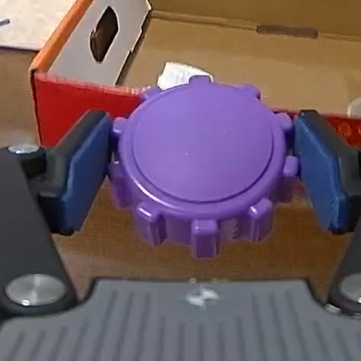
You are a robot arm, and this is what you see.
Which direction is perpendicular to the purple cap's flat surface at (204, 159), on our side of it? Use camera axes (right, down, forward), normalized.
[-0.03, -0.45, -0.89]

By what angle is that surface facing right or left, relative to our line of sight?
0°.

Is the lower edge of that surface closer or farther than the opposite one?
Closer.

